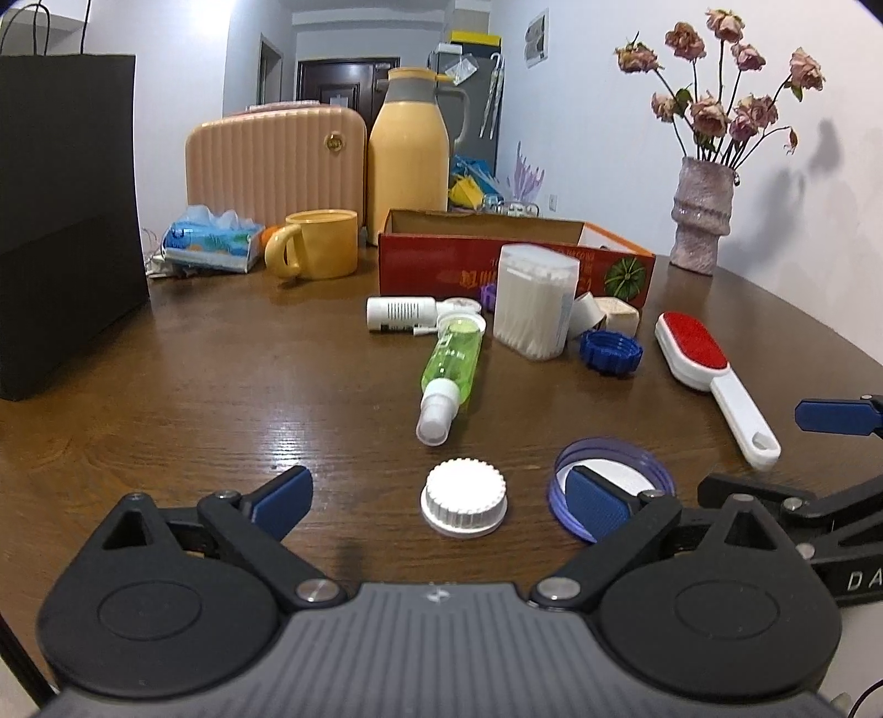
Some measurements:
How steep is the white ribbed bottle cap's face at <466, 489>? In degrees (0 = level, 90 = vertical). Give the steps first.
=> Normal (right, down, forward): (0.05, -0.87, -0.50)
Up: (0.05, -0.88, -0.47)
Result: 2°
